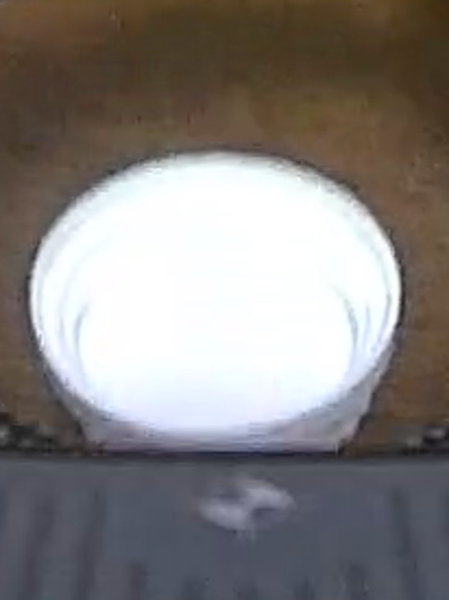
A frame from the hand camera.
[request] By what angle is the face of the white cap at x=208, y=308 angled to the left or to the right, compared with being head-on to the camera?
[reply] 2 deg to the left.
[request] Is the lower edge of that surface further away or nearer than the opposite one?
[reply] Nearer.
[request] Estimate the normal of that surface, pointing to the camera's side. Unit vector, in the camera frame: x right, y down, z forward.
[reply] (-0.02, -0.57, -0.82)
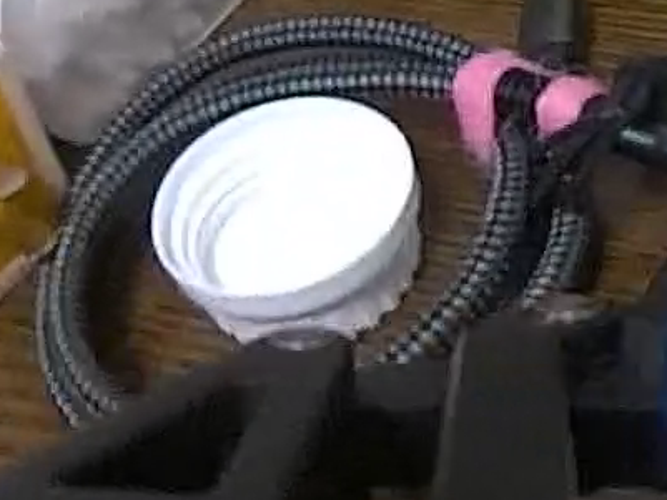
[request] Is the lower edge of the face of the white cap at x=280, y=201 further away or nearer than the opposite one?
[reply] Nearer.
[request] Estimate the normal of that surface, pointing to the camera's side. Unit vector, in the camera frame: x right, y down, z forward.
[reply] (-0.29, -0.63, -0.73)
